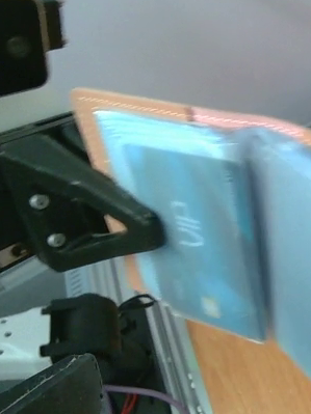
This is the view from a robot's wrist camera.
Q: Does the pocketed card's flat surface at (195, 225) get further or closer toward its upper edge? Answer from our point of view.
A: Closer
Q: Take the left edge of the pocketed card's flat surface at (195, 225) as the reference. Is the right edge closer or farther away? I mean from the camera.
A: Closer
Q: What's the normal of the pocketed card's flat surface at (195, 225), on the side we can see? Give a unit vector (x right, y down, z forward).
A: (-0.67, 0.46, -0.58)
